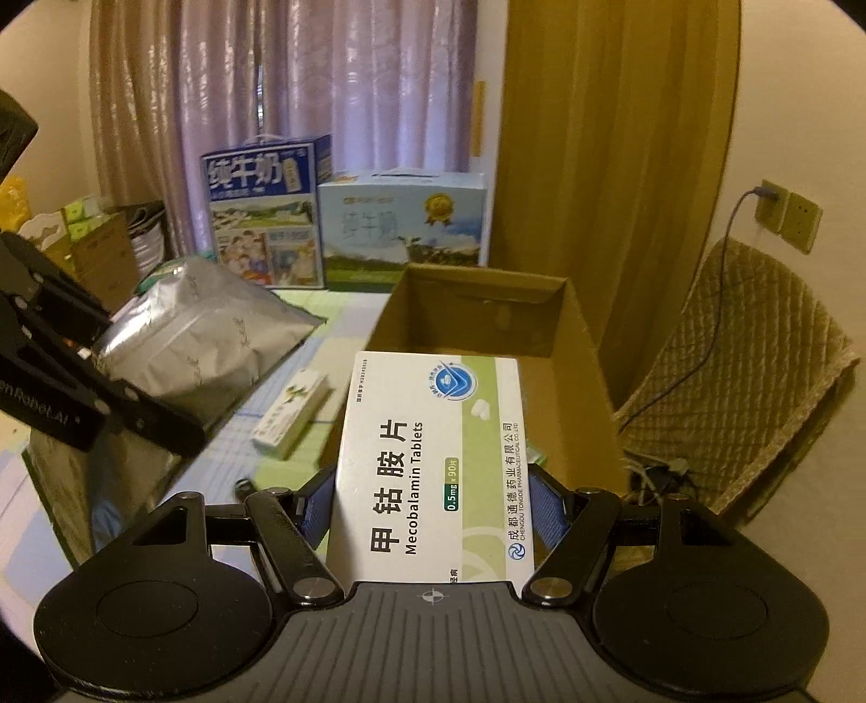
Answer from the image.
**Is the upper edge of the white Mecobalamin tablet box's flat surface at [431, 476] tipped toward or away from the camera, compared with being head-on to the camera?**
Away.

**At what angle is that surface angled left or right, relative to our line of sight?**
2 deg right.

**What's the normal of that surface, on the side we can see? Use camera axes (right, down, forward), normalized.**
[0.03, -0.62, -0.78]

